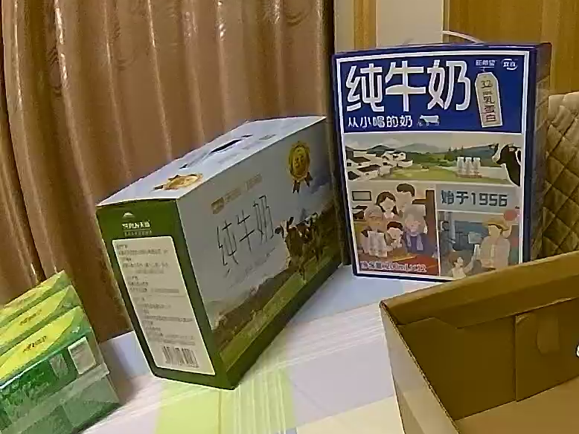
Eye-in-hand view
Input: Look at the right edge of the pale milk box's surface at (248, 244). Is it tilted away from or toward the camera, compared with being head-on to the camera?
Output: Away.
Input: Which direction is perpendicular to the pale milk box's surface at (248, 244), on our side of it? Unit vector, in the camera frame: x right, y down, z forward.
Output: (0.83, 0.02, -0.56)
